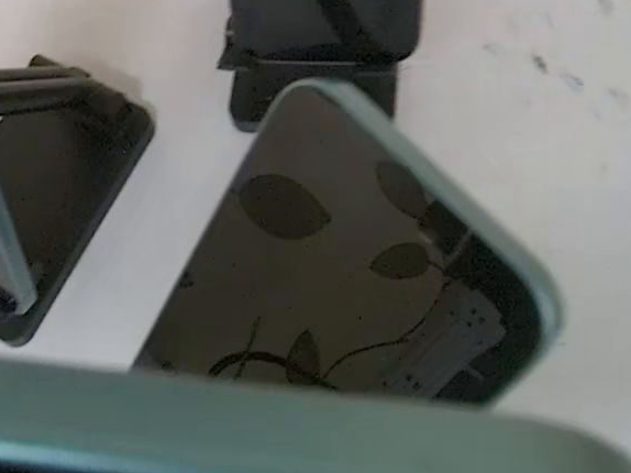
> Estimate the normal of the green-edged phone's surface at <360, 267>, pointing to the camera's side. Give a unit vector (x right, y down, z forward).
x=-0.57, y=0.21, z=-0.79
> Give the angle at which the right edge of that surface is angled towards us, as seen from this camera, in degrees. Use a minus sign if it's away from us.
33
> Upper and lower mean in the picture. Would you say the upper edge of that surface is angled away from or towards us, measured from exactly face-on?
towards
